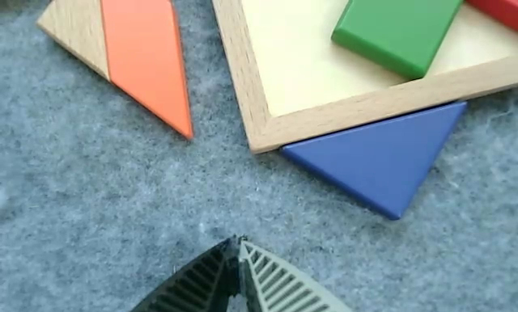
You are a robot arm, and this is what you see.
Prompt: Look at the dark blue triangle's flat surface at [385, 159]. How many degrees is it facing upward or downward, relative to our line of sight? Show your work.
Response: Normal (right, down, forward): x=-0.03, y=-0.19, z=-0.98
Result: 10° up

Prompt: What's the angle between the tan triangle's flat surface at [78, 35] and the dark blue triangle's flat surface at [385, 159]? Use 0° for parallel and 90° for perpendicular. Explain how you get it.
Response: Normal (right, down, forward): x=-0.03, y=-0.13, z=-0.99
Other normal: x=-0.03, y=-0.19, z=-0.98
Result: 3°

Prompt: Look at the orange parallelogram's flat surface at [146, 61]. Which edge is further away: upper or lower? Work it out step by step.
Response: Normal (right, down, forward): x=-0.02, y=-0.14, z=-0.99
Result: upper

